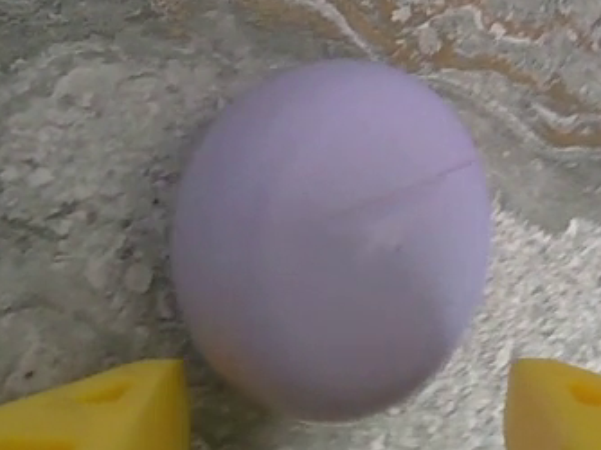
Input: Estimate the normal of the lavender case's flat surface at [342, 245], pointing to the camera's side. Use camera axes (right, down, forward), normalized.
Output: [0.42, 0.04, -0.91]
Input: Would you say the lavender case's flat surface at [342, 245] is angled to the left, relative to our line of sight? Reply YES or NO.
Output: NO
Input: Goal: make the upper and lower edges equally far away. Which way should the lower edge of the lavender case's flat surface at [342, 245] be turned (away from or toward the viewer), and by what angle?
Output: Turn it 4 degrees toward the viewer.
